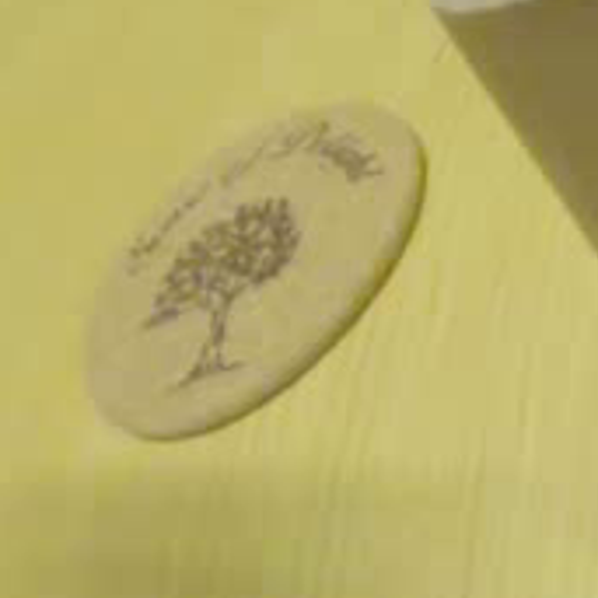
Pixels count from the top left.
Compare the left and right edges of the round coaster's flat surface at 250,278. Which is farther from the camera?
left
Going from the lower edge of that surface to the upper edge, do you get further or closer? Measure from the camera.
further
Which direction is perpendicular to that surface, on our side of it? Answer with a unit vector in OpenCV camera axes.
x=-0.57, y=-0.49, z=-0.66
